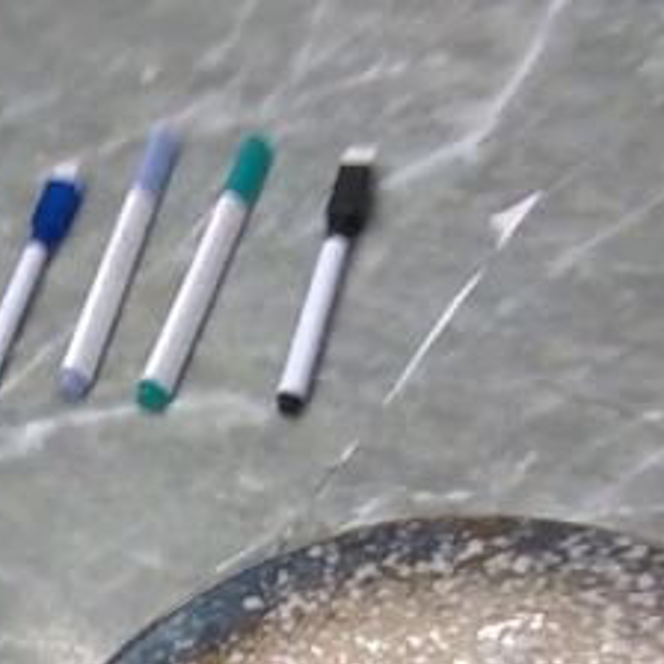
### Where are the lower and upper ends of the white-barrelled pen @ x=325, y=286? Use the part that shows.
x=286, y=413 and x=366, y=148

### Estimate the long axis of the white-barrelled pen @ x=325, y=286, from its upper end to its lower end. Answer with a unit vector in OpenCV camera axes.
x=-0.21, y=0.82, z=-0.54

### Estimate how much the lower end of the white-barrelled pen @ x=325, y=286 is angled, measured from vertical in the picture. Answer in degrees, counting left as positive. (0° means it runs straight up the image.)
17

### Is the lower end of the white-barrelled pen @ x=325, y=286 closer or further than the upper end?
Closer

